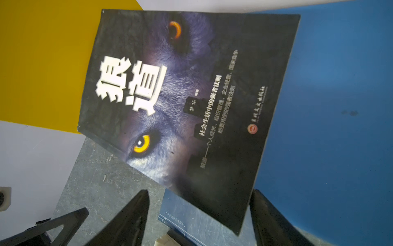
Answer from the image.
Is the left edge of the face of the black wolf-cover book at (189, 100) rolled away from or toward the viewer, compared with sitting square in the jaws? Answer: away
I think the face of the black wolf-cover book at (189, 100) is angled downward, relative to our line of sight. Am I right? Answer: no
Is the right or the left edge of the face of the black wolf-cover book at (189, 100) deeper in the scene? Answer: left
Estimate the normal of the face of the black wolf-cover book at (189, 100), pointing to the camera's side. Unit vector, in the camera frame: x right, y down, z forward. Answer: [-0.39, -0.09, -0.92]
